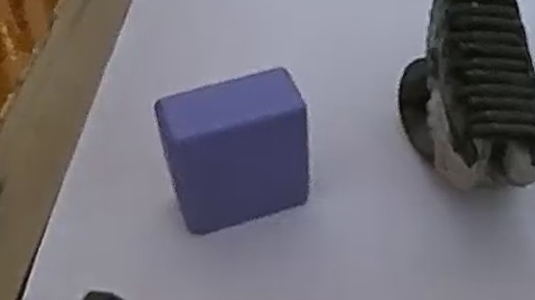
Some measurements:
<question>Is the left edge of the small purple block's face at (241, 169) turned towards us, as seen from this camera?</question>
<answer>Yes</answer>
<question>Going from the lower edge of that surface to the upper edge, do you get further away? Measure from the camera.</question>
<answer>No</answer>
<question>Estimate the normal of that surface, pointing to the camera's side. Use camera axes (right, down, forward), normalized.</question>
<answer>x=0.31, y=0.63, z=-0.71</answer>
